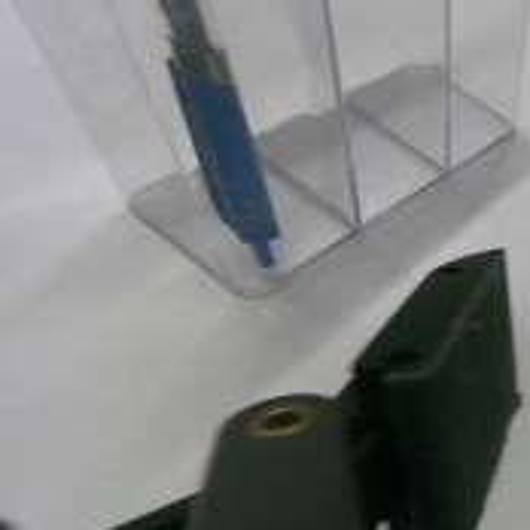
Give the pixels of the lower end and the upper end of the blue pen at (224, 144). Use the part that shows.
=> (266, 267) and (174, 1)
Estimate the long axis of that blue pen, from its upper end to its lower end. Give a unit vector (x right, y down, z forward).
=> (0.16, 0.58, 0.80)
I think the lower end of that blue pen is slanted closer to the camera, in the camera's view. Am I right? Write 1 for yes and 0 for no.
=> 0
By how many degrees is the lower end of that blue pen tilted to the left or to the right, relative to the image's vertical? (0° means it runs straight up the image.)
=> Right by 19 deg.
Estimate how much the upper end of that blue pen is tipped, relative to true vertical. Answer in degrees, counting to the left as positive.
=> 0
